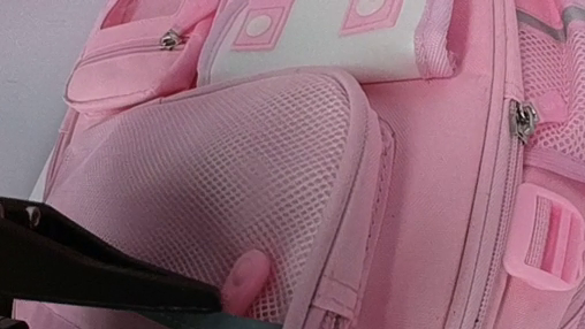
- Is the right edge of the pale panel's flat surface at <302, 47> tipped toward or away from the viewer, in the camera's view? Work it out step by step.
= Normal (right, down, forward): x=-0.55, y=-0.32, z=-0.77
Result: toward
